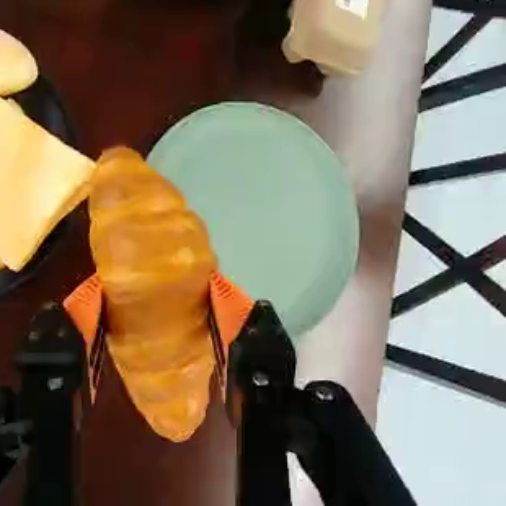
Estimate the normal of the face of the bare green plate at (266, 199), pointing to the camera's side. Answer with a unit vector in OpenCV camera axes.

(0.46, 0.00, -0.89)

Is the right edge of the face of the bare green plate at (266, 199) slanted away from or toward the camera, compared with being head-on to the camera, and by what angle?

away from the camera by 29 degrees

